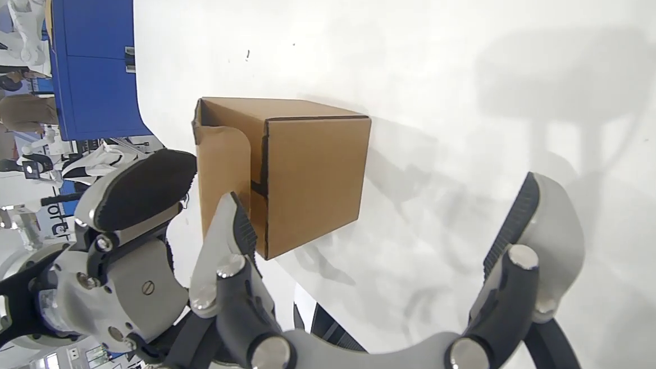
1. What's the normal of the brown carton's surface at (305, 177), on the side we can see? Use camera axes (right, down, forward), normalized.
(0.66, 0.34, -0.67)
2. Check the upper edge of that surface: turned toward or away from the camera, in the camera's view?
Toward.
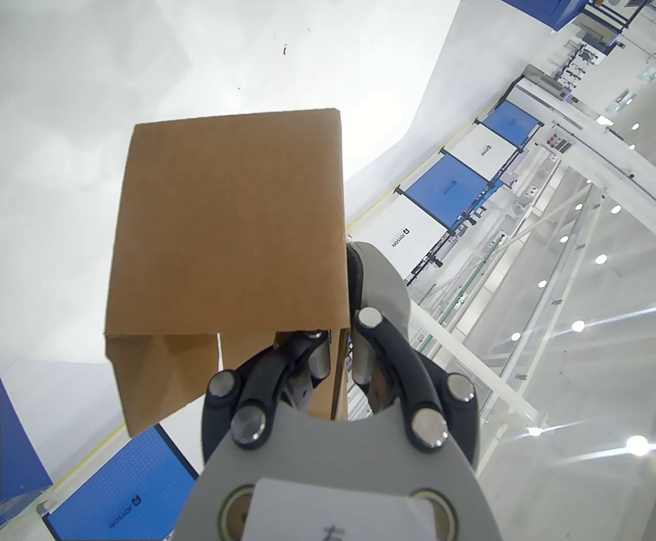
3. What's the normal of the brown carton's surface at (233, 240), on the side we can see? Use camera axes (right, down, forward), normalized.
(-0.06, -0.16, -0.99)
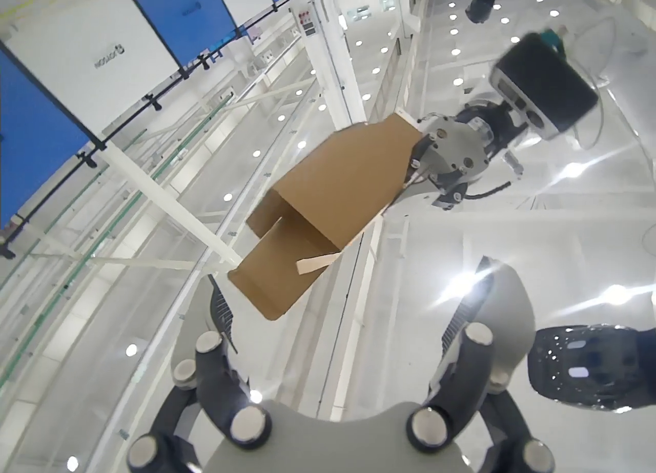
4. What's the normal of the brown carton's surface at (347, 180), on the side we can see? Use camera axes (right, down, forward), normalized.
(0.10, -0.35, -0.93)
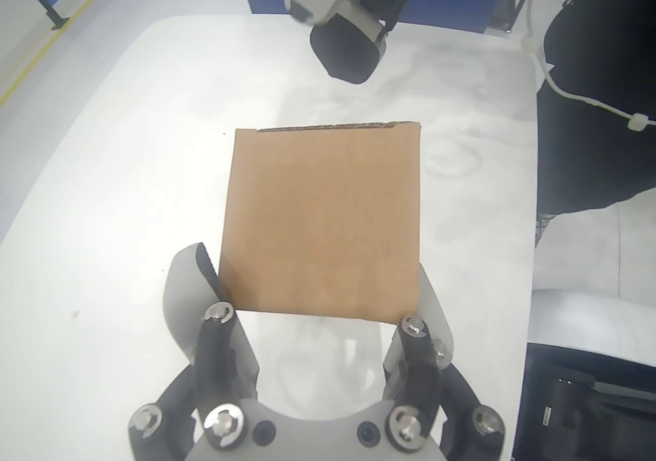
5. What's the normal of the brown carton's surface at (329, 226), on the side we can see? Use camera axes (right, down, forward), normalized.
(-0.09, -0.23, -0.97)
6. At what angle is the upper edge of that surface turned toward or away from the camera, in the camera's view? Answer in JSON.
{"direction": "away", "degrees": 14}
